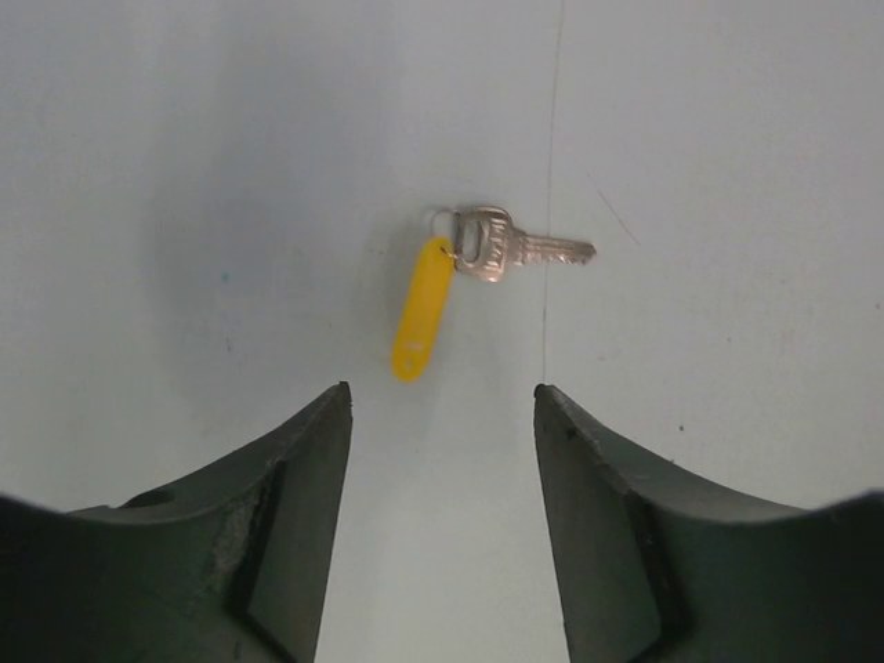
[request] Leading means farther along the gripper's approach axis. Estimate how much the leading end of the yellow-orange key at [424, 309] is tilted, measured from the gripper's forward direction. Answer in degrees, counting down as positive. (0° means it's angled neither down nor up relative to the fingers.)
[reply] -47
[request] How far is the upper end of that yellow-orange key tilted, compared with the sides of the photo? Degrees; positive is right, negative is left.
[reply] 15
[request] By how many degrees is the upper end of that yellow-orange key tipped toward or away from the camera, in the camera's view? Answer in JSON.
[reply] {"direction": "toward", "degrees": 5}
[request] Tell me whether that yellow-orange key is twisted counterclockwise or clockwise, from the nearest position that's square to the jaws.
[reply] clockwise
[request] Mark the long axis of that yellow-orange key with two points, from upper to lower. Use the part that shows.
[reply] [443, 237] and [404, 380]
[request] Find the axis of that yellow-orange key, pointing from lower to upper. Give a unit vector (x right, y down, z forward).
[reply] x=0.26, y=-0.96, z=-0.12
